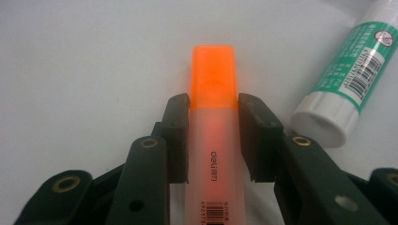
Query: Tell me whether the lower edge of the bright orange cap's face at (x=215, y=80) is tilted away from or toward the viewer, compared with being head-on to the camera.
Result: Toward
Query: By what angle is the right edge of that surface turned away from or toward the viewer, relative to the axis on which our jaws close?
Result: Toward by 2°
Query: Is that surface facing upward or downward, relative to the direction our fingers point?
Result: Up
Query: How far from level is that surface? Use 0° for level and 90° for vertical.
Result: 4°
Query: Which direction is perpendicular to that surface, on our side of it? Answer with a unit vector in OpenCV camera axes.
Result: (-0.02, -0.35, -0.94)
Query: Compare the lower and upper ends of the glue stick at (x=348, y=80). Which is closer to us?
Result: Lower
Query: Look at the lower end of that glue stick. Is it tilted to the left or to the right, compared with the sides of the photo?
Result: Left
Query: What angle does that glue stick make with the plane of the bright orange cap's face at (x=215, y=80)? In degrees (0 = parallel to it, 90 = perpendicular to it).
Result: 2°
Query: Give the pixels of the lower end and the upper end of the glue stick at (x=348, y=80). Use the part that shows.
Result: (x=314, y=142) and (x=394, y=0)
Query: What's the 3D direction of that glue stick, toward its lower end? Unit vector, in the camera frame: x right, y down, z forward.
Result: (-0.61, 0.73, -0.31)
